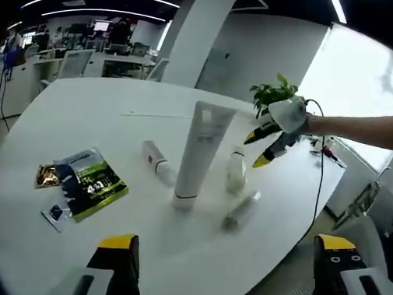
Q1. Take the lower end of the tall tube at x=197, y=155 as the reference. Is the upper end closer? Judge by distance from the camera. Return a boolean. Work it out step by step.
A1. Ends: upper x=218, y=103; lower x=179, y=208
Axis, lower to upper (right, down, forward): x=0.31, y=-0.84, z=-0.45
Result: True

